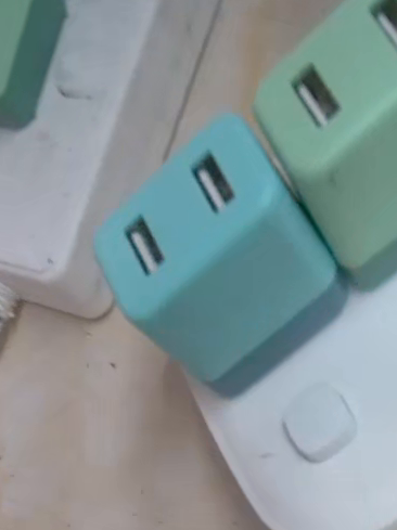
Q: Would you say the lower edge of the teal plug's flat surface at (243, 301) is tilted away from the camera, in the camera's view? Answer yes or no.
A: Yes
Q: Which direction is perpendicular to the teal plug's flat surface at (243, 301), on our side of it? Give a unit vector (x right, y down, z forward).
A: (0.39, 0.65, -0.65)
